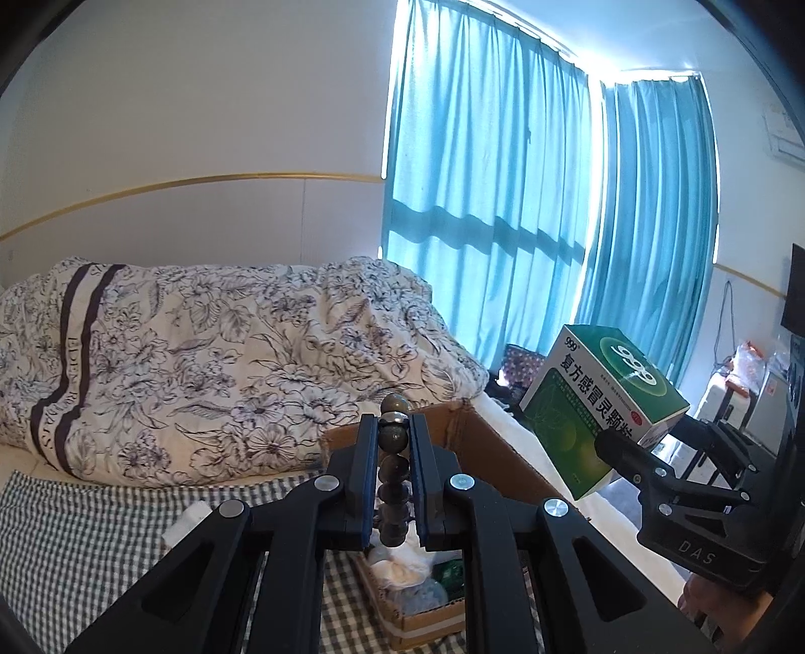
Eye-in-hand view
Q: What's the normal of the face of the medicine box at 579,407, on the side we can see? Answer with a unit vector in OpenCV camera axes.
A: [-0.92, -0.05, -0.39]
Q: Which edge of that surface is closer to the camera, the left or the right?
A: Right.
